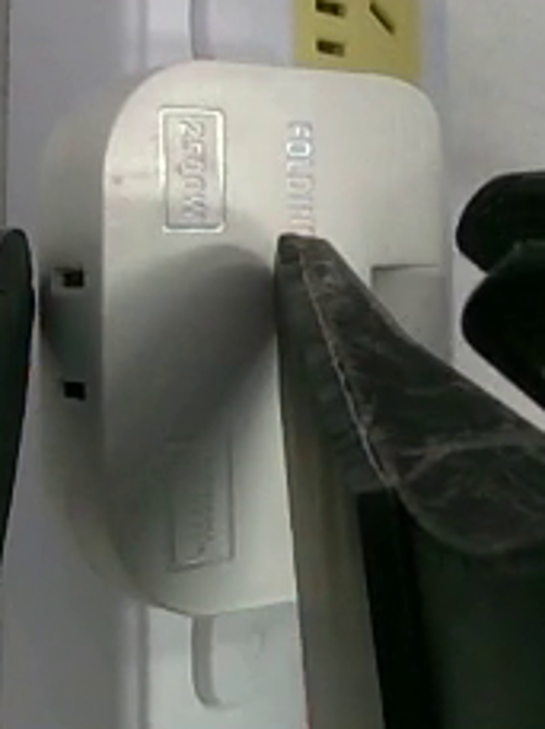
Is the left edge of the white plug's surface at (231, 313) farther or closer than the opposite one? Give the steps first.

Normal (right, down, forward): (0.59, 0.10, -0.80)
Result: closer

